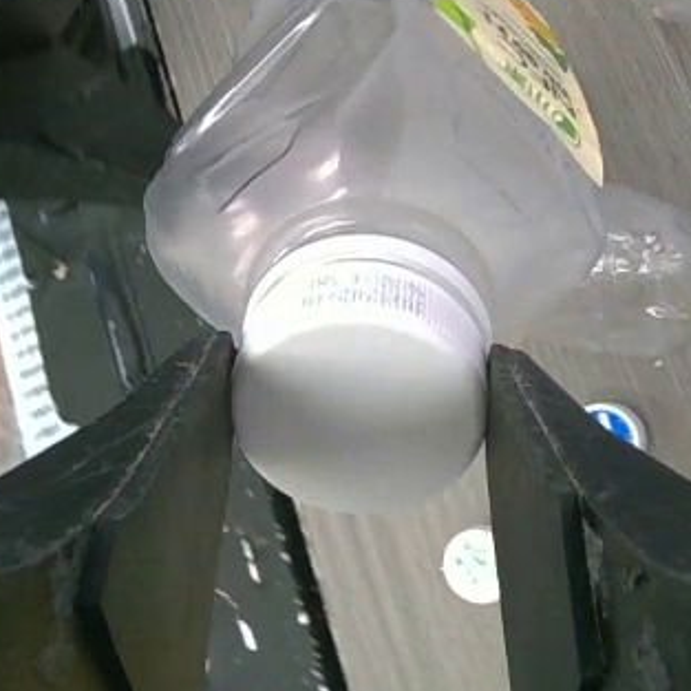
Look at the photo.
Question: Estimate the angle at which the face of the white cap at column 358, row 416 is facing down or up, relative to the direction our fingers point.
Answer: 23° up

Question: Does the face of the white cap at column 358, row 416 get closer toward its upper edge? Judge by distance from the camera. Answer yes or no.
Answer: yes

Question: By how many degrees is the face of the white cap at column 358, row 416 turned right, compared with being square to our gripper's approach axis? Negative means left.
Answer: -2

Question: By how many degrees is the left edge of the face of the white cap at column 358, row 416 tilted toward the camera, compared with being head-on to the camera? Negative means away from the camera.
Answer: -4

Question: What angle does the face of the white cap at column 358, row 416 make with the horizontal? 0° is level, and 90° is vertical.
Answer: 40°

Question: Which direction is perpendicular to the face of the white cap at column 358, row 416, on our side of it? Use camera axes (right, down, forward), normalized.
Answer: (-0.07, 0.55, -0.83)

